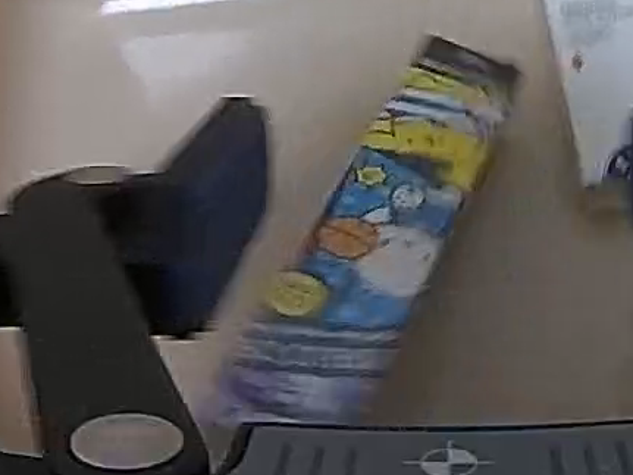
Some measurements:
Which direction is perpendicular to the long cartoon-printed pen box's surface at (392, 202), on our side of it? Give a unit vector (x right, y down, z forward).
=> (0.07, -0.40, -0.92)
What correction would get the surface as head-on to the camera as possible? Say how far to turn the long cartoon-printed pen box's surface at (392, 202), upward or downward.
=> Turn it down by 25 degrees
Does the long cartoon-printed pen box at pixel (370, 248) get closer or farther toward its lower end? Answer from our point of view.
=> Closer
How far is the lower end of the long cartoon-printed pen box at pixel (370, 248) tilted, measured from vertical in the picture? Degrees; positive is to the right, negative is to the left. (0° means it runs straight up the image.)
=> -28
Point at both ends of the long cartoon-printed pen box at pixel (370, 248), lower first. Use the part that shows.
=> (260, 447) and (477, 47)
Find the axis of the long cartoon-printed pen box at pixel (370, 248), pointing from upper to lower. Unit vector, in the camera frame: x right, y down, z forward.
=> (-0.46, 0.82, -0.35)
